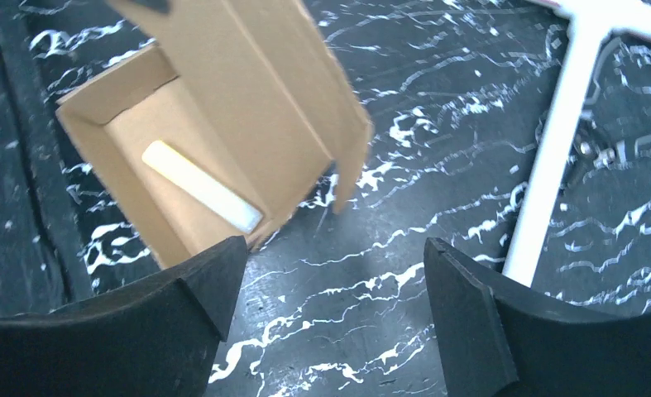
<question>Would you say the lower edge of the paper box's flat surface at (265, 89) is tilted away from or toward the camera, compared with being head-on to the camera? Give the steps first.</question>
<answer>Normal (right, down, forward): (-0.68, 0.40, -0.61)
Result: Away.</answer>
